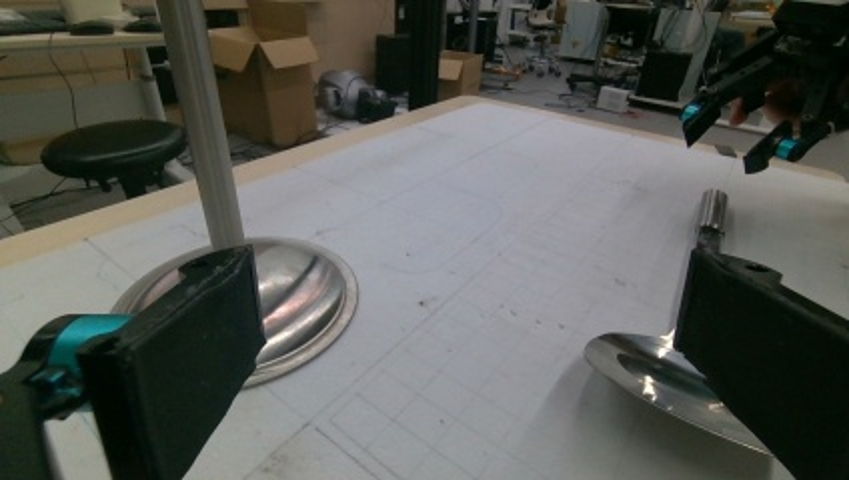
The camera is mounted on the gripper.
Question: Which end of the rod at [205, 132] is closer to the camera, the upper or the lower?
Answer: Upper

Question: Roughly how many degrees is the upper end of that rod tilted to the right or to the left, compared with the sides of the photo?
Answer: Left by 11 degrees

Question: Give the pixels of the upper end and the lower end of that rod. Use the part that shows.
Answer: [179, 0] and [229, 246]

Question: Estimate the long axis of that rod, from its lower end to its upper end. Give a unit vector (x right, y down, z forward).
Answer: (0.05, -0.86, -0.51)

